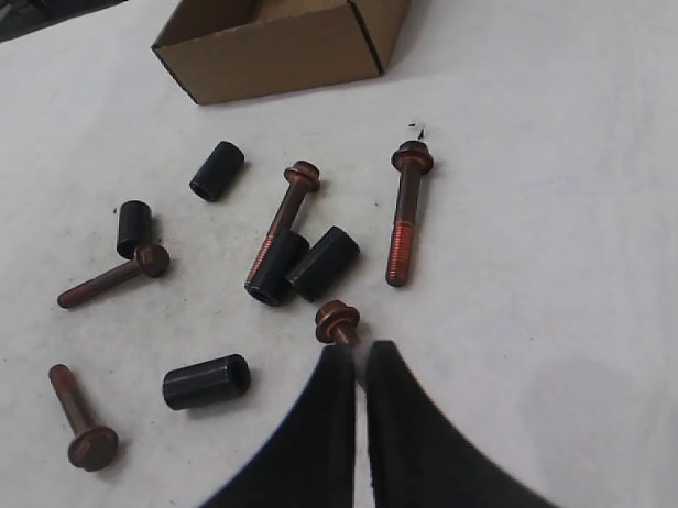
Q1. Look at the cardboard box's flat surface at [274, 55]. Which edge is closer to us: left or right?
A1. Right.

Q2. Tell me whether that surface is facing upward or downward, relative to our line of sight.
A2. Down.

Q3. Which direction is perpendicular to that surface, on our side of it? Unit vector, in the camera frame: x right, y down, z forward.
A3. (-0.23, 0.86, -0.46)

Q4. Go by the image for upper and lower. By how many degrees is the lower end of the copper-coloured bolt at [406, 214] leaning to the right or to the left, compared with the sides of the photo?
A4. Left by 8 degrees.

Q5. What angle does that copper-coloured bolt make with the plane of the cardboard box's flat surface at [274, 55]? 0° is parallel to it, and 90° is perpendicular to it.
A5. 86 degrees.

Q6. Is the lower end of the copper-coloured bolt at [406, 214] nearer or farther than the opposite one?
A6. Nearer.

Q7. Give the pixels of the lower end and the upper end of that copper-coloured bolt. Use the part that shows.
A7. [396, 286] and [416, 140]

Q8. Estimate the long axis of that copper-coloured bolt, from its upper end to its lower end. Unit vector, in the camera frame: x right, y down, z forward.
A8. (-0.18, 0.84, -0.51)

